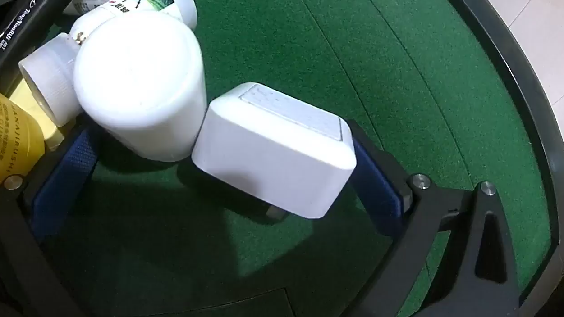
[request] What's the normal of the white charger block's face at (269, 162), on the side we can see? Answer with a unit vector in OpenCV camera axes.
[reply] (-0.15, 0.41, -0.90)
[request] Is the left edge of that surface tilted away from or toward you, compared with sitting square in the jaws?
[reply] away from me
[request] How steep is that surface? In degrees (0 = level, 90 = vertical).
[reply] 42°
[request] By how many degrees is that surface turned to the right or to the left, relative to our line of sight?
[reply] 12° to the left
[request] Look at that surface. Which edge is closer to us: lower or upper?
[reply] the upper edge
